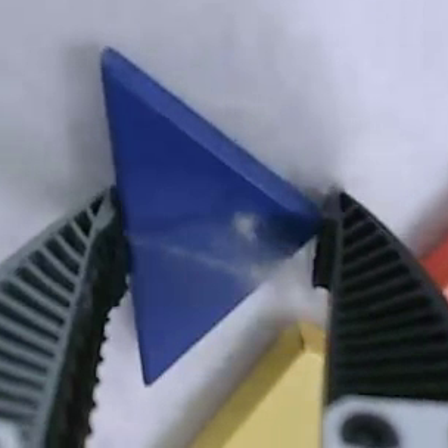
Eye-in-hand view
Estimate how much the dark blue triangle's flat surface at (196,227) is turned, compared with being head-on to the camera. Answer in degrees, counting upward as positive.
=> -35
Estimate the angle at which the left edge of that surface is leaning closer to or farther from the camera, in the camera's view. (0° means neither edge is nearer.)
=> 0 deg.
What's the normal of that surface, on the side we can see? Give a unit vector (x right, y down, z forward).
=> x=0.04, y=0.57, z=-0.82
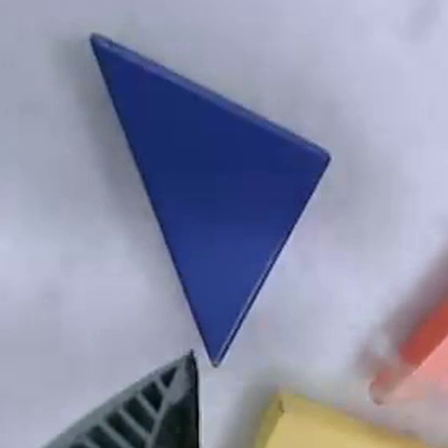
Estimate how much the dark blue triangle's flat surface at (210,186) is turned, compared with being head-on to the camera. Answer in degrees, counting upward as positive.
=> -11
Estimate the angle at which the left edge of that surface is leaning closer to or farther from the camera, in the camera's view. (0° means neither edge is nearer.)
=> Farther from the camera by 1 deg.
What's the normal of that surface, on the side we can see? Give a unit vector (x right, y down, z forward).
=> x=0.01, y=0.24, z=-0.97
